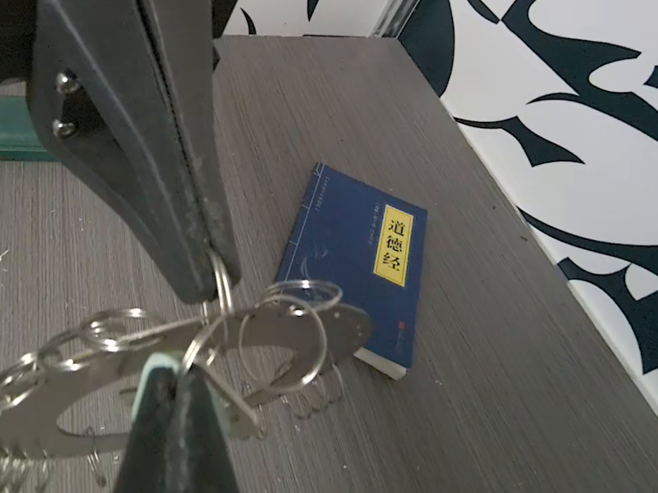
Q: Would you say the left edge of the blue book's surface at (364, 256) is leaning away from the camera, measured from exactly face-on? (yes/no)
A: no
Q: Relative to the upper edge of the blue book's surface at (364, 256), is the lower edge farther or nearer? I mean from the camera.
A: nearer
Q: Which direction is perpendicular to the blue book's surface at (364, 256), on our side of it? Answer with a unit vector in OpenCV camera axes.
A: [0.33, -0.54, -0.77]
